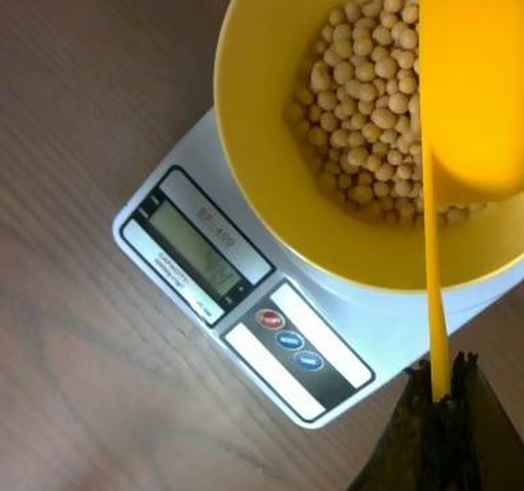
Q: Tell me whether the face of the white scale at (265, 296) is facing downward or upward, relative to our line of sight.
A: down
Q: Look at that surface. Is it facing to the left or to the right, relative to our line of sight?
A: left
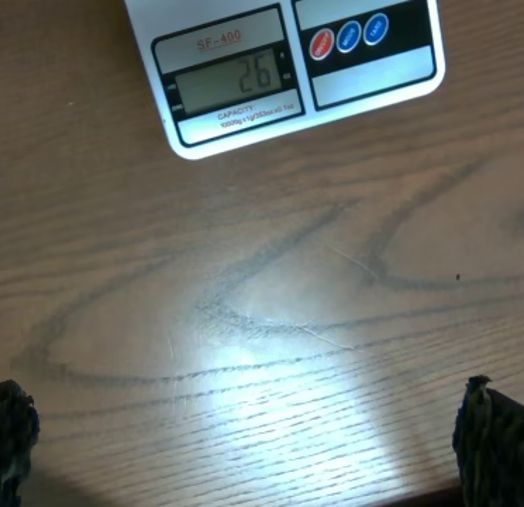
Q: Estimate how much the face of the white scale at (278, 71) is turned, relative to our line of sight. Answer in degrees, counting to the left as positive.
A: -7
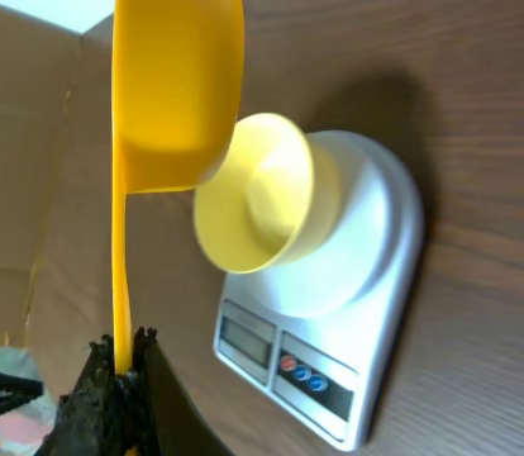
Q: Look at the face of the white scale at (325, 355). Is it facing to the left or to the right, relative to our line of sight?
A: left
